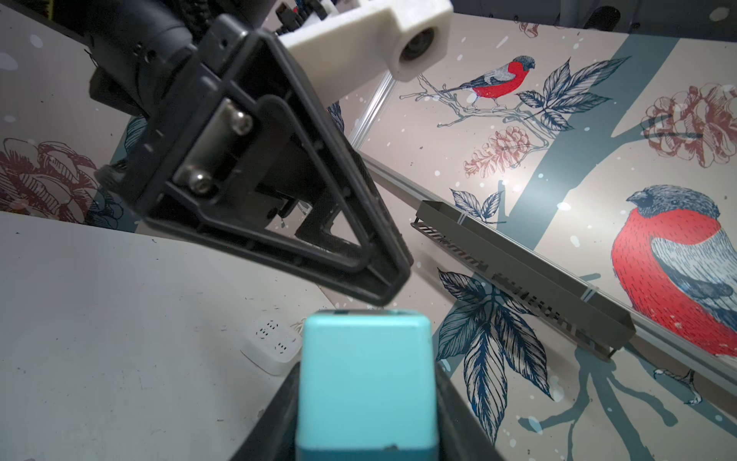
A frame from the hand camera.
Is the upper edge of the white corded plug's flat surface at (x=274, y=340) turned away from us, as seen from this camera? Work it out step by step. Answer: Normal (right, down, forward): [0.53, -0.84, -0.13]
Result: yes
